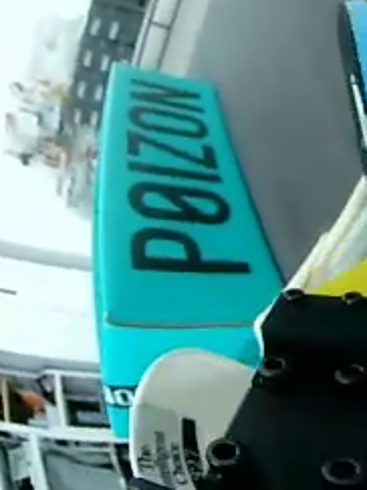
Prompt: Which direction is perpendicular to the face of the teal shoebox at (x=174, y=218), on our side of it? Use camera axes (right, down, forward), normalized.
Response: [0.18, -0.66, -0.73]

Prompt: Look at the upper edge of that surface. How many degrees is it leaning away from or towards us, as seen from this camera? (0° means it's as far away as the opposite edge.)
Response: 45 deg away

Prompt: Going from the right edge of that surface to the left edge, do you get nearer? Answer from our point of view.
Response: Yes

